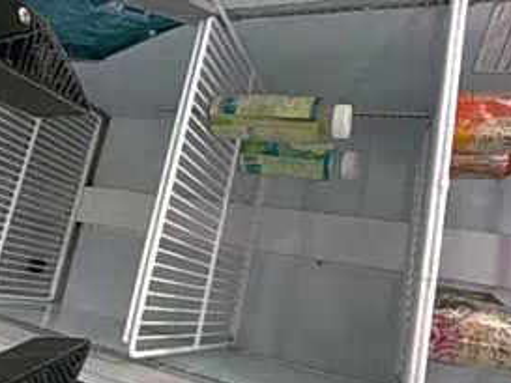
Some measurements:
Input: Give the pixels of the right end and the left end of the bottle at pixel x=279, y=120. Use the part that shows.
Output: x=351, y=124 and x=210, y=116
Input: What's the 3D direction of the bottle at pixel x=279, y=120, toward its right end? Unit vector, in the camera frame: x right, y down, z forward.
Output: (0.95, 0.11, -0.29)
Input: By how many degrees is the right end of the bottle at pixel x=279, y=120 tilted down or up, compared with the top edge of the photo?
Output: 3° down.
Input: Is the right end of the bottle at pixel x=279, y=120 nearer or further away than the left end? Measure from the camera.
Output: Nearer.
